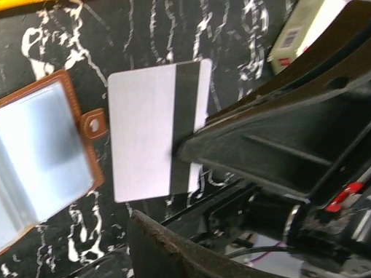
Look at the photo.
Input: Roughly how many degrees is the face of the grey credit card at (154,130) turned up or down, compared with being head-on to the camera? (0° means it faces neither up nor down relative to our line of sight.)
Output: down by 25°
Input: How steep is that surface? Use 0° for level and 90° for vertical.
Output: 33°
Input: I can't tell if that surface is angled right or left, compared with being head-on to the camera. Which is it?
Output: right
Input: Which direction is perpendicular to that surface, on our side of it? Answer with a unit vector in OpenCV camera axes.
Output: [0.36, 0.43, -0.83]
